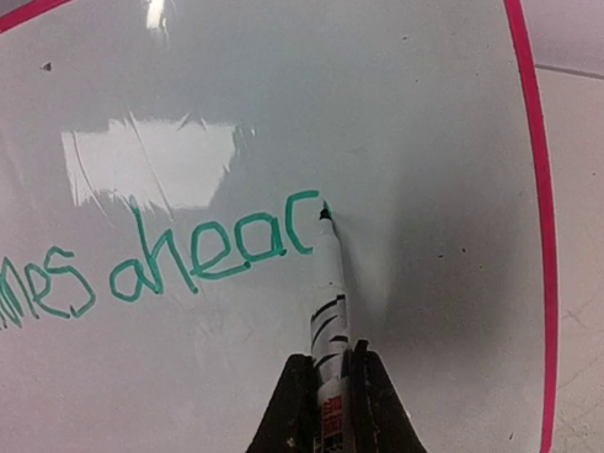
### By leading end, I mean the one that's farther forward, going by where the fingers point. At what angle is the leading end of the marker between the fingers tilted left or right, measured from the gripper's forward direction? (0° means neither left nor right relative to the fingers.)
Left by 2°.

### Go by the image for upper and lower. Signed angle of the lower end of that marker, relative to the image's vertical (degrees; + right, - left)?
3

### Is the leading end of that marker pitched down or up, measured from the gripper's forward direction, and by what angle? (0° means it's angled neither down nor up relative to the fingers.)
Down by 7°.

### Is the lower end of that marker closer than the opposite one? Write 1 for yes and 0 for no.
1

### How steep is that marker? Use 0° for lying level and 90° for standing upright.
27°.

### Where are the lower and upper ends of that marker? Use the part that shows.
[337, 452] and [325, 202]

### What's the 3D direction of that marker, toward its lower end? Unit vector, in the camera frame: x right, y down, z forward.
x=-0.03, y=0.47, z=-0.88

